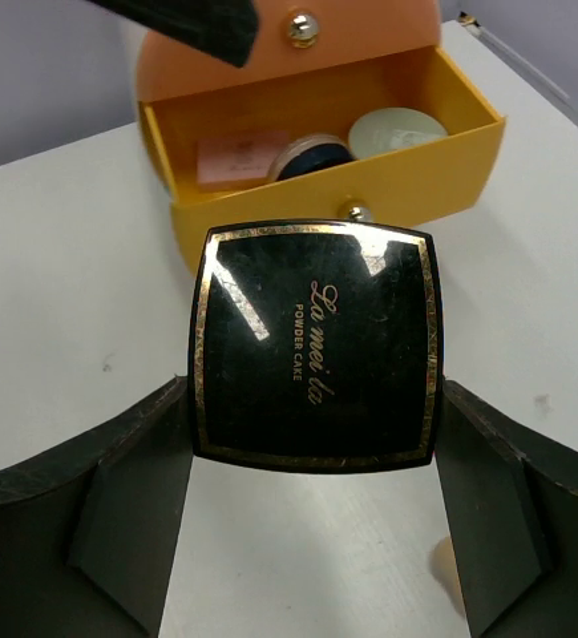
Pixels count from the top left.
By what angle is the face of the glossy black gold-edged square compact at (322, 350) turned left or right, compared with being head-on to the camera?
Right by 3°.
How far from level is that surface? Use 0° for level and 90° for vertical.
26°.
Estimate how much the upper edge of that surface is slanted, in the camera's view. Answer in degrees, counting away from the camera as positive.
1
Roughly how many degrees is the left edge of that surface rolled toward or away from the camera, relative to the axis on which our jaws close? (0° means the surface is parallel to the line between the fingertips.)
Toward by 3°.
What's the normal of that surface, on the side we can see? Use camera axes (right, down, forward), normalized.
x=-0.01, y=-0.08, z=-1.00
